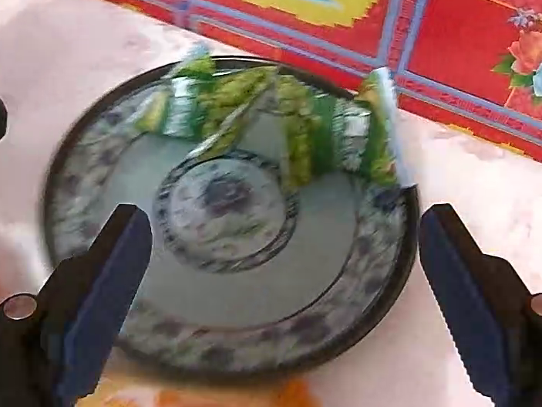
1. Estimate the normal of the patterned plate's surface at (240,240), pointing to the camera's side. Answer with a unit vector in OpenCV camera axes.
x=0.04, y=-0.52, z=-0.86
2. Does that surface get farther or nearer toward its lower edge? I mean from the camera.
Nearer
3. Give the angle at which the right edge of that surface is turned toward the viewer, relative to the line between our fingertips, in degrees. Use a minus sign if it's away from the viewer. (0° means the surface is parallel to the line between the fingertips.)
-3
